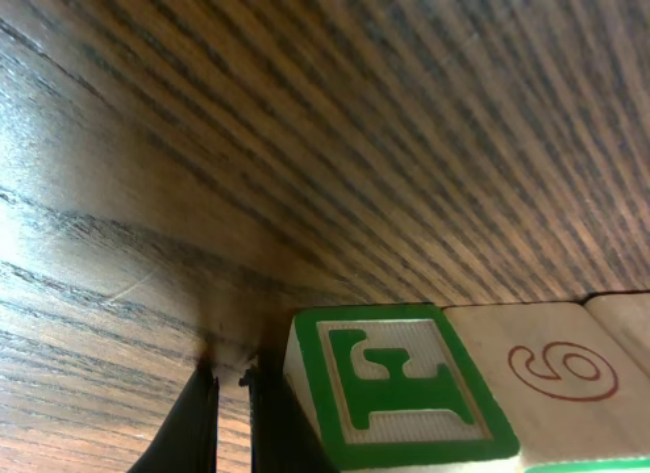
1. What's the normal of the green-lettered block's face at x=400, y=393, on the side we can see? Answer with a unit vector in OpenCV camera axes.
[0.16, -0.68, -0.72]
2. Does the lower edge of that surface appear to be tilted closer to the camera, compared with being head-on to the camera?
Yes.
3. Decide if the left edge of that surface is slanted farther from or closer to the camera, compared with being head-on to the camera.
Closer.
